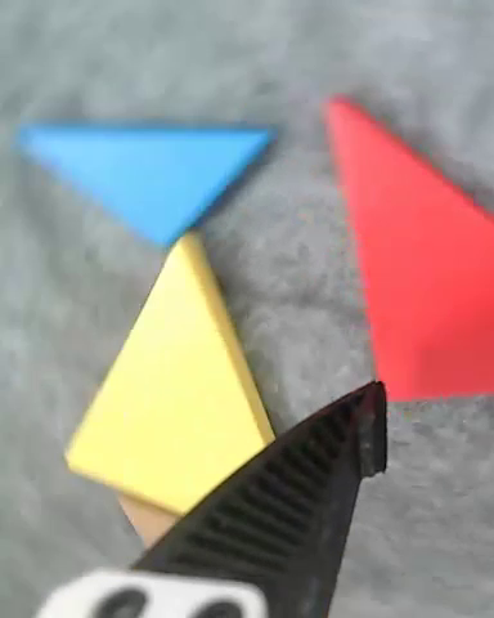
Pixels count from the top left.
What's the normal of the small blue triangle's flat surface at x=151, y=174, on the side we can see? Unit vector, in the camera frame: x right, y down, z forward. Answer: x=-0.25, y=0.45, z=-0.86
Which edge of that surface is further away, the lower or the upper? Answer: Lower
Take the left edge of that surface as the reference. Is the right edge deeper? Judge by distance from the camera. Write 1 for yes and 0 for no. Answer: 0
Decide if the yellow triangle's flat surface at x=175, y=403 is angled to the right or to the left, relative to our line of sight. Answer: Left
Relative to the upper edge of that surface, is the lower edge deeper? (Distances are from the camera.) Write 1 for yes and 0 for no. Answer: 1
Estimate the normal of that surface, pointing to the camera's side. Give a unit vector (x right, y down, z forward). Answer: x=-0.25, y=0.42, z=-0.87
